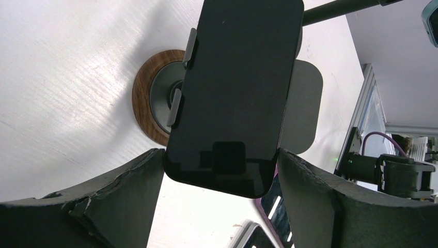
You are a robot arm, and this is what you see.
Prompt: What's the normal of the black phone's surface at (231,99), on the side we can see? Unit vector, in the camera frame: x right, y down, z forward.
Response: x=-0.04, y=-0.14, z=-0.99

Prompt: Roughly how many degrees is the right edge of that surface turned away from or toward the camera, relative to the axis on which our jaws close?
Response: Toward by 1 deg

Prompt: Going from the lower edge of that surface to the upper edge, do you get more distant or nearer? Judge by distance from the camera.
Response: More distant

